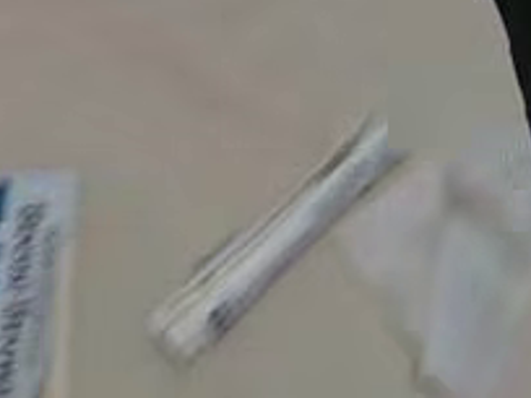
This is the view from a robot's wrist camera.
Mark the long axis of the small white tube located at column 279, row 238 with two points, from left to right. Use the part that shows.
column 162, row 348 and column 392, row 132
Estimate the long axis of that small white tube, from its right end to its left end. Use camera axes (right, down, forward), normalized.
(-0.73, 0.63, -0.26)
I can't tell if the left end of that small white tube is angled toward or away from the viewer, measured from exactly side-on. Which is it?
toward the viewer
